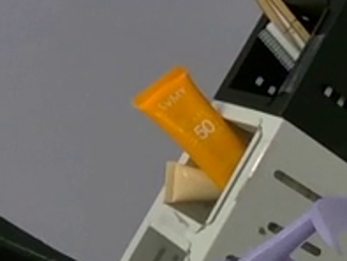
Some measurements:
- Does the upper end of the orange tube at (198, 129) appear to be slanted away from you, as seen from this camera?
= yes
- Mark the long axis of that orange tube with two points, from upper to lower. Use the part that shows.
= (156, 81) and (239, 175)
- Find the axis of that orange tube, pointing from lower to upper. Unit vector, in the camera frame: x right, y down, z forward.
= (-0.64, -0.74, 0.20)
